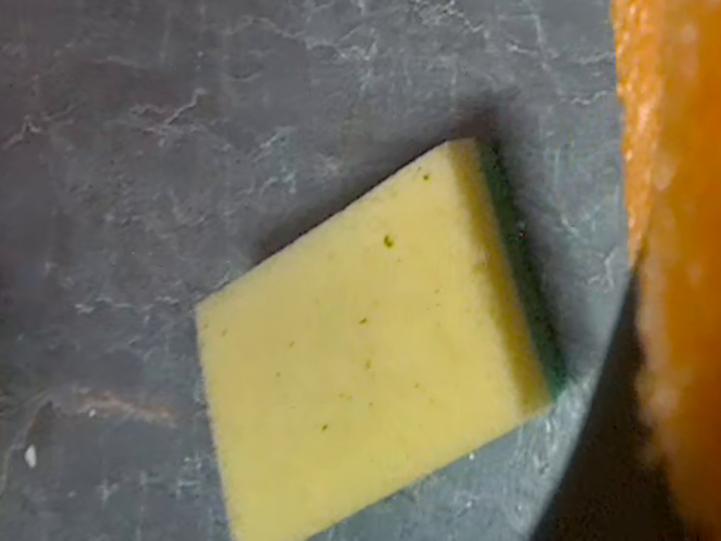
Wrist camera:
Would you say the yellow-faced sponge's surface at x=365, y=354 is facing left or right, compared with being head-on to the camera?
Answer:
Left.
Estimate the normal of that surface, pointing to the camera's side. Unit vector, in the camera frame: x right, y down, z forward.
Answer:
x=-0.69, y=0.22, z=-0.69
